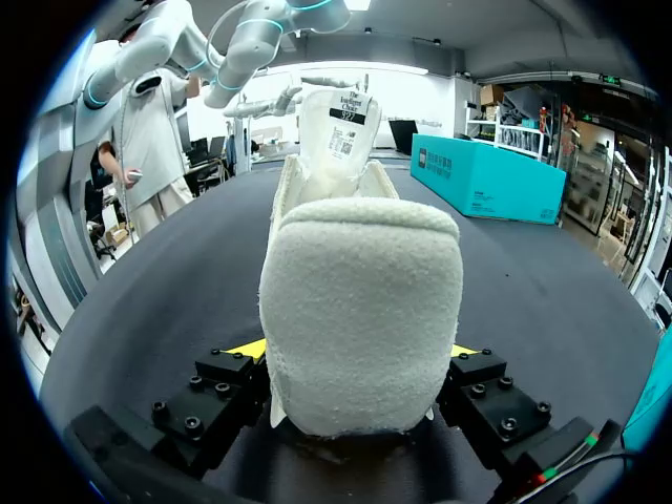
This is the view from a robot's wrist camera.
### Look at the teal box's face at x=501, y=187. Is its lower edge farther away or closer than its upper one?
farther away

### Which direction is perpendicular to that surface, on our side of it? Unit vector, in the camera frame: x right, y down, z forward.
x=-0.02, y=0.54, z=-0.84

